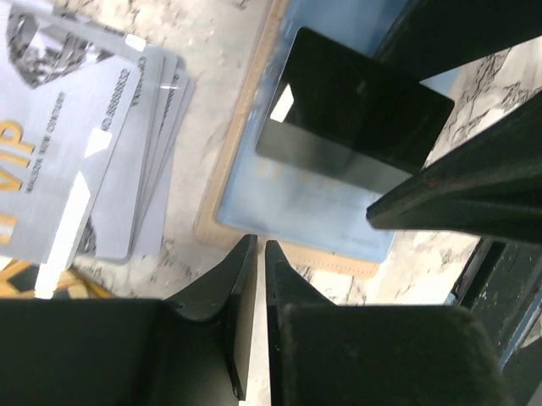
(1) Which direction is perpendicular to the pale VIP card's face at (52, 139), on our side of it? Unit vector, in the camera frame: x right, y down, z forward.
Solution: (0.32, 0.24, -0.92)
